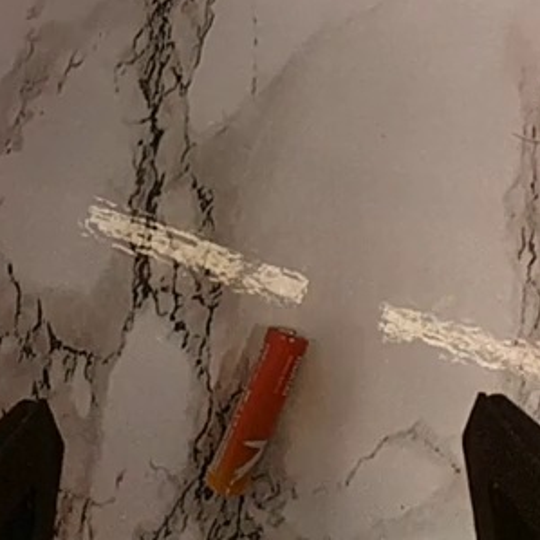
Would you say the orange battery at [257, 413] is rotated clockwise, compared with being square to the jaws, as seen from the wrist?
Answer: Yep
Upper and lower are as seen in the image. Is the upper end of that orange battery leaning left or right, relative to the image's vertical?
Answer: Right
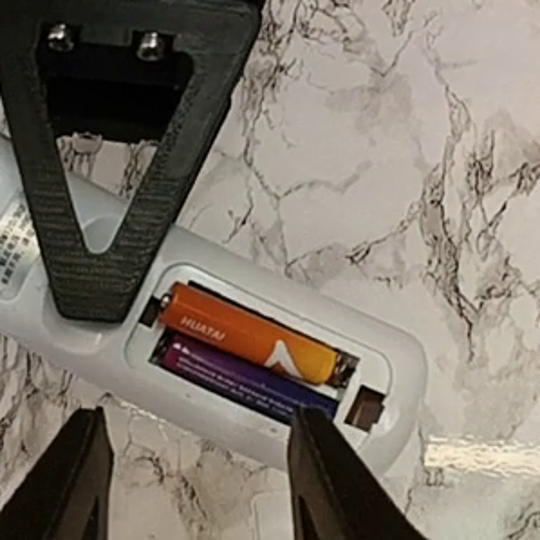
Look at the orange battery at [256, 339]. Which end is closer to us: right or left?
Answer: Left
